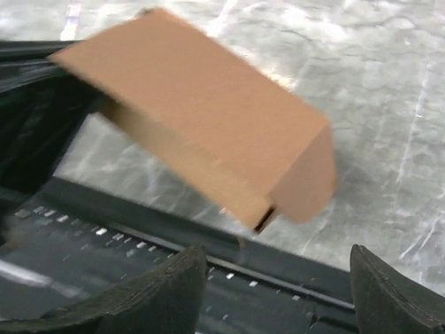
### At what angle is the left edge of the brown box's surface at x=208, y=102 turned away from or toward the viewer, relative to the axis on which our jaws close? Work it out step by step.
Normal (right, down, forward): (0.14, -0.61, -0.78)
Line between the fingertips: (0.98, -0.01, -0.20)
Result: 17 degrees toward the viewer

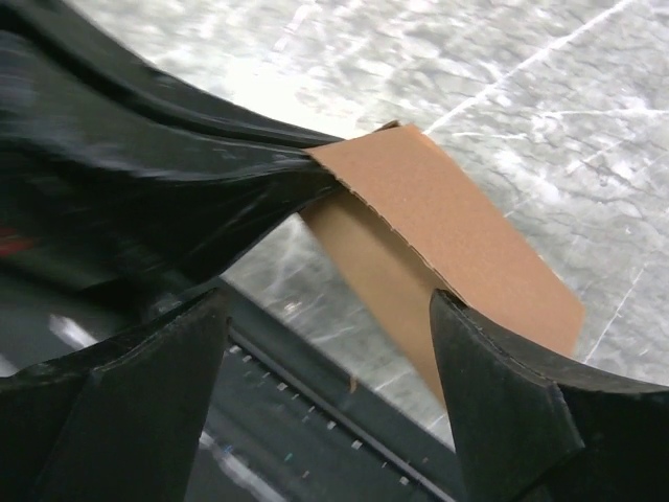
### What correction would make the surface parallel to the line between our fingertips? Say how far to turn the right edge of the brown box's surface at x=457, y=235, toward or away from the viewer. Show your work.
Normal (right, down, forward): (0.41, -0.50, -0.76)
Line between the fingertips: (1.00, 0.00, -0.03)
Result: turn it 25 degrees toward the viewer

